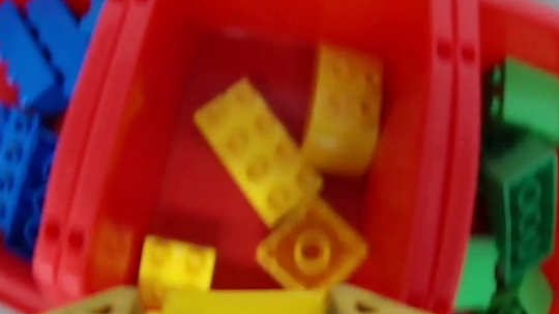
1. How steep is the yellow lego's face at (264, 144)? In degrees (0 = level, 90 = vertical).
4 deg
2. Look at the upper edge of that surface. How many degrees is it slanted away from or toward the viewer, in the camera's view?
8 deg away
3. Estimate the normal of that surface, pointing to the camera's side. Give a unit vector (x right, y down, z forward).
[-0.02, -0.10, -0.99]
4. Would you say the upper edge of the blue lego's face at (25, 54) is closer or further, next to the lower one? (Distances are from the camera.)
further
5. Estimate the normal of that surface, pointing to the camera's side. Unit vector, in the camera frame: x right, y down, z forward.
[0.00, -0.10, -0.99]
